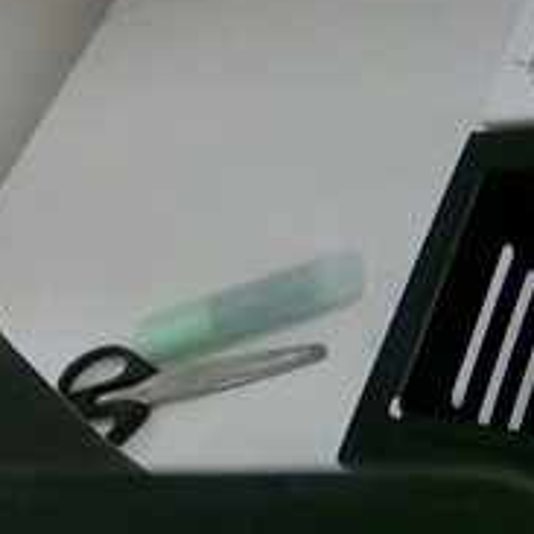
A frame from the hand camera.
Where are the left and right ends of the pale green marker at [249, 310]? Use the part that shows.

[136, 348] and [365, 271]

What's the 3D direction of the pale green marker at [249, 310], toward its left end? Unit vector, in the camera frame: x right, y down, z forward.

x=-0.86, y=0.33, z=0.38

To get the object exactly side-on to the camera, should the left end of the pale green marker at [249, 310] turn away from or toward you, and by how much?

Turn it 24° toward me

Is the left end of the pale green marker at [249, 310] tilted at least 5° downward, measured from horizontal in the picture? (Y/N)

Y

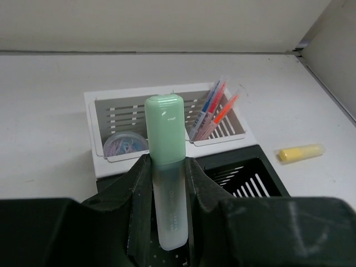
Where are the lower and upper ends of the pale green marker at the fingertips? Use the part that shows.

[172, 249] and [166, 94]

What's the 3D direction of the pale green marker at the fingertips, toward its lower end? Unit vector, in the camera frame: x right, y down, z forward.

x=0.02, y=0.95, z=0.32

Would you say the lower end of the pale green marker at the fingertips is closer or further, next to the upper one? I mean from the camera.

Further

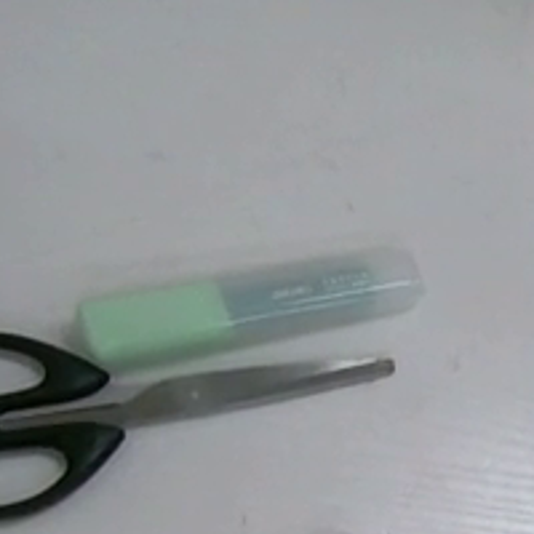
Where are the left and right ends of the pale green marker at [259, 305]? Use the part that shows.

[82, 340] and [419, 274]

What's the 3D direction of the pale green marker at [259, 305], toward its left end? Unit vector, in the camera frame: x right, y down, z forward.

x=-0.94, y=0.22, z=-0.25

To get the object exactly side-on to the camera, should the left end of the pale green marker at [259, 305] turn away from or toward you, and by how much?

Turn it 14° away from me

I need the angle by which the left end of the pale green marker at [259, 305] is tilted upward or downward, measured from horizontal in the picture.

11° downward

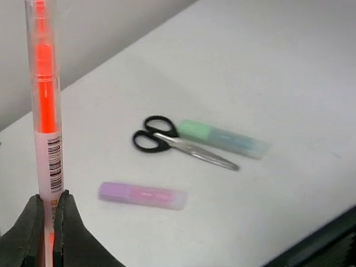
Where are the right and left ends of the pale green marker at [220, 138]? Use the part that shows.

[266, 152] and [178, 125]

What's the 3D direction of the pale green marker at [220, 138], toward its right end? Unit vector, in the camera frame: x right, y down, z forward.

x=0.89, y=0.30, z=-0.34

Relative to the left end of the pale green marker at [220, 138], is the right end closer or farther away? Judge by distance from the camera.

Closer

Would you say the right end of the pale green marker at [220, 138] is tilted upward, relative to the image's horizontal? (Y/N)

N

